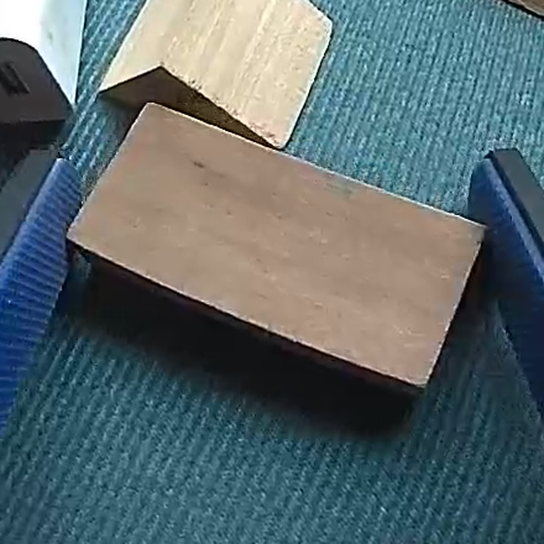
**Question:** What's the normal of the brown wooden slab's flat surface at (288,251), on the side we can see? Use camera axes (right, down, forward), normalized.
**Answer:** x=-0.06, y=-0.24, z=-0.97

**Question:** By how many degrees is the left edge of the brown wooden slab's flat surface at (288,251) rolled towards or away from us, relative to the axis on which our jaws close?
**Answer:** away from us by 3°

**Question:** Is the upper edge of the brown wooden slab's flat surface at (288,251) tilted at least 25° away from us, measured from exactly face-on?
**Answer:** no

